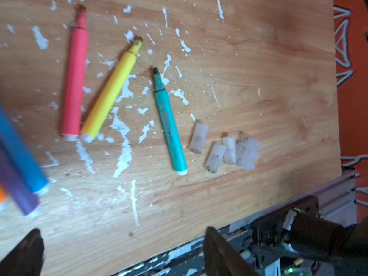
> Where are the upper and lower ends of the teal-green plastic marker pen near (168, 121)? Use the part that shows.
(154, 68) and (182, 175)
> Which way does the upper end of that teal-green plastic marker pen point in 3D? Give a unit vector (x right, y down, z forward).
[-0.24, -0.94, -0.26]
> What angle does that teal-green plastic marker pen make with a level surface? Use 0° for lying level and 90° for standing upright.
1°
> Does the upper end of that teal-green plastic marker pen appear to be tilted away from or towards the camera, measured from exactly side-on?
towards the camera
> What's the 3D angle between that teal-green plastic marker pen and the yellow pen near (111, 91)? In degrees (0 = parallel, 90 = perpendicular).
50°
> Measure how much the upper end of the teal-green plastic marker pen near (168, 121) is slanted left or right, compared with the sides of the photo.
15° left
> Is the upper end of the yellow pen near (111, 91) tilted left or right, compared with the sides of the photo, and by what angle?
29° right
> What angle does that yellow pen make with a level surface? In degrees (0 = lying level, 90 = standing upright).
1°
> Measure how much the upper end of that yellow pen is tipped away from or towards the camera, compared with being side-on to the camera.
20° away from the camera
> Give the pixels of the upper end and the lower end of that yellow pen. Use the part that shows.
(141, 37) and (83, 140)
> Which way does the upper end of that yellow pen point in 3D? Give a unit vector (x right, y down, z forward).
[0.40, -0.87, 0.30]
